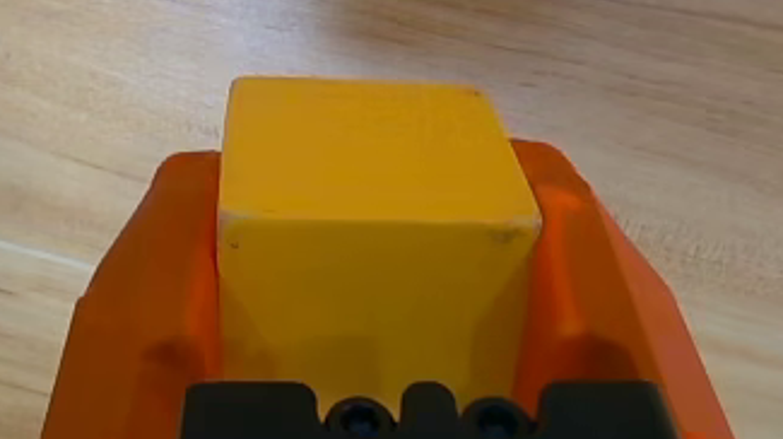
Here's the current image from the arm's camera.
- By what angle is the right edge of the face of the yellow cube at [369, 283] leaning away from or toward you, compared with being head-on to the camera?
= 5 deg away from me
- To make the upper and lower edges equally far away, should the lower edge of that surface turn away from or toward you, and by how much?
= turn it 38 deg toward me
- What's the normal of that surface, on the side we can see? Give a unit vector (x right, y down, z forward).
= x=0.09, y=0.56, z=-0.83
